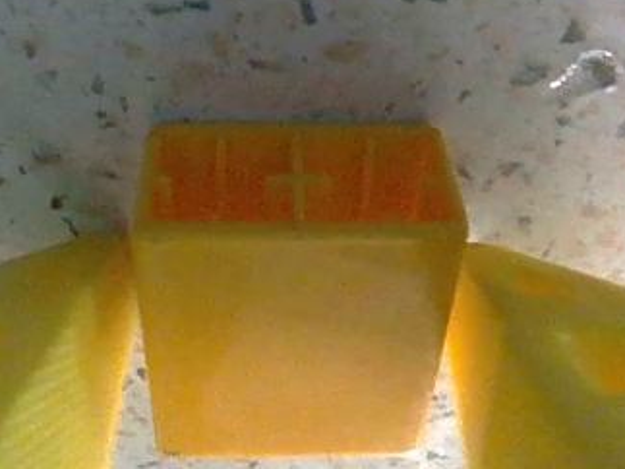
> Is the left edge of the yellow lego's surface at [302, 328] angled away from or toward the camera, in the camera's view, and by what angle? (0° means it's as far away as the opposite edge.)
3 degrees toward the camera
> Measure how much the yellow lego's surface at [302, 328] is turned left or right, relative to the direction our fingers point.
1 degree right
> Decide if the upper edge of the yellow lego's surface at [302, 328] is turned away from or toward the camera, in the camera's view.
toward the camera
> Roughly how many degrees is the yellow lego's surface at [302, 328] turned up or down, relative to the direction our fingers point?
4 degrees down
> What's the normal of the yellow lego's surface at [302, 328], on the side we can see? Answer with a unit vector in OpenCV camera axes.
x=0.04, y=0.74, z=-0.67
